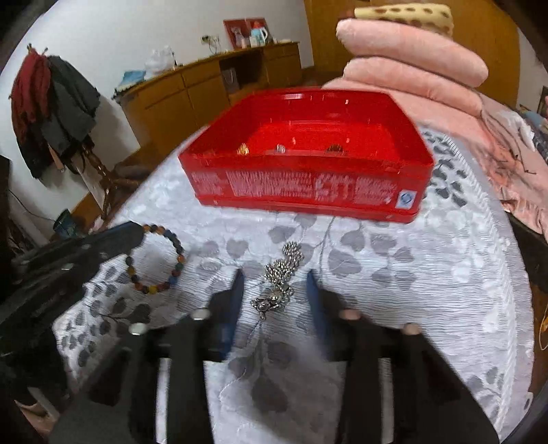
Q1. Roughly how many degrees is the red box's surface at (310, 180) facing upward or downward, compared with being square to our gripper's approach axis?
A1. 36° downward

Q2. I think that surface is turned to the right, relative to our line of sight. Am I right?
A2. No

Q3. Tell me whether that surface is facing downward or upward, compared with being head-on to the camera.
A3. Downward

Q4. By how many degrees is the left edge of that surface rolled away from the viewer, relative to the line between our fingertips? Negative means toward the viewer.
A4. 15

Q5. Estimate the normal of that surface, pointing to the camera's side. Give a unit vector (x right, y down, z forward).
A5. (-0.26, 0.75, -0.61)

